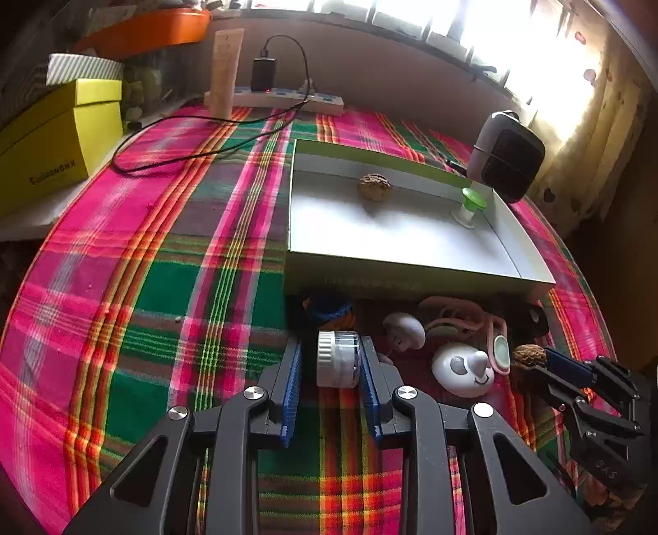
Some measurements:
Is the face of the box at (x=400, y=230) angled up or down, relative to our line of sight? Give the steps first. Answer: Normal (right, down, forward): (0.20, -0.62, -0.76)
Result: up
